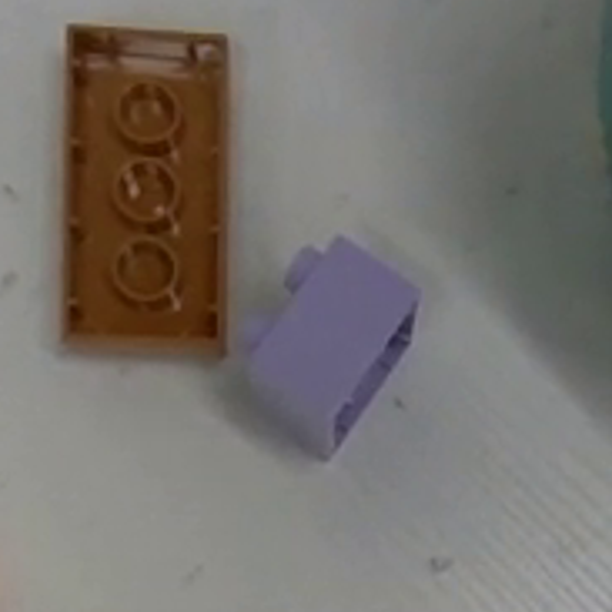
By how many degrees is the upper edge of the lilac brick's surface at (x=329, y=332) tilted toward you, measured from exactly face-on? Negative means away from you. -18
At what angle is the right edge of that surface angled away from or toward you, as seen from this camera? 1 deg away.
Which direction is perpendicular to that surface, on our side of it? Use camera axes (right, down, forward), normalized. (0.01, -0.32, -0.95)
